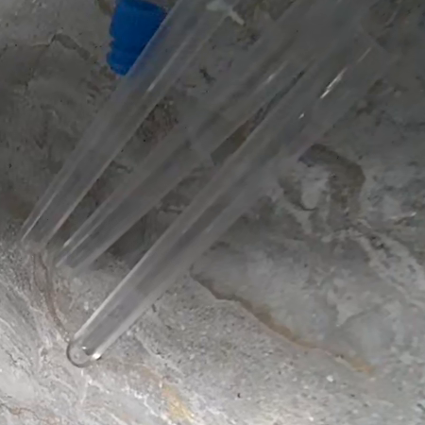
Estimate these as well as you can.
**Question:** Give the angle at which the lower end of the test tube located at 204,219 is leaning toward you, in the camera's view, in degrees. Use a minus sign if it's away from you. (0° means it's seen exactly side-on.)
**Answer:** -30

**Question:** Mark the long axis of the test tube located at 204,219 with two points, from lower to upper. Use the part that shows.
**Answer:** 72,362 and 372,38

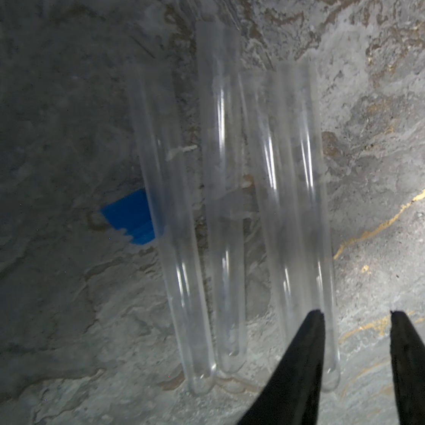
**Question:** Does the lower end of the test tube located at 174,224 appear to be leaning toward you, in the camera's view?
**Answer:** No.

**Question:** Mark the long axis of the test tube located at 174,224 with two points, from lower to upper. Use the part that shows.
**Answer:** 204,393 and 145,57

